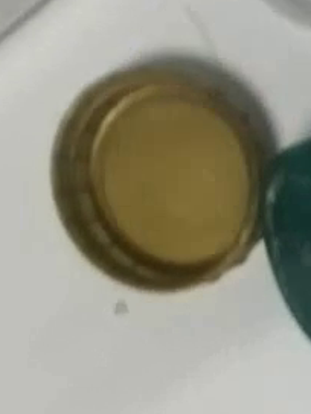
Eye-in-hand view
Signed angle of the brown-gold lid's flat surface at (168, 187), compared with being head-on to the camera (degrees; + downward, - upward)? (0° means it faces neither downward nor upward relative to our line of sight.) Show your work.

Normal (right, down, forward): x=-0.45, y=0.03, z=-0.89
Result: 1

